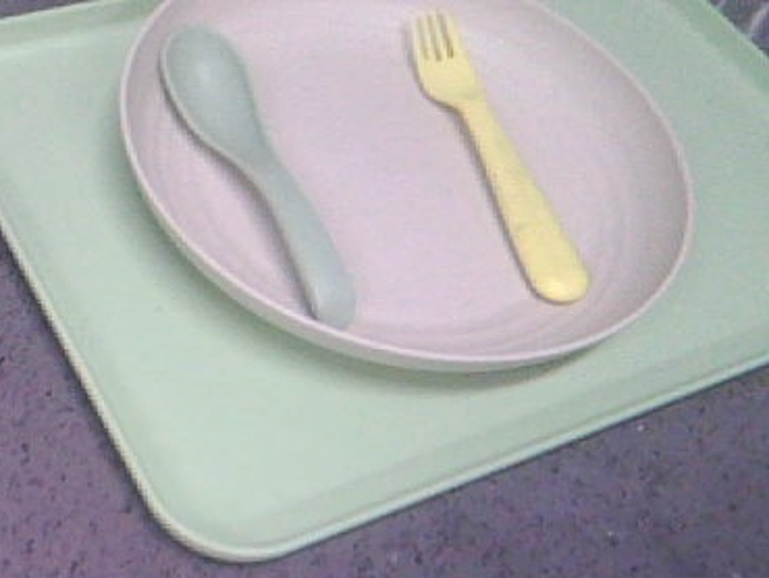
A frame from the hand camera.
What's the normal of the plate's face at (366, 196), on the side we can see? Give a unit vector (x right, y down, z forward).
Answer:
x=0.31, y=-0.64, z=-0.70
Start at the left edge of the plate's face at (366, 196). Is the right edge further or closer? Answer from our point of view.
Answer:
further
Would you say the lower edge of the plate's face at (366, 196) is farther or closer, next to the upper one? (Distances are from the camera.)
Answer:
closer
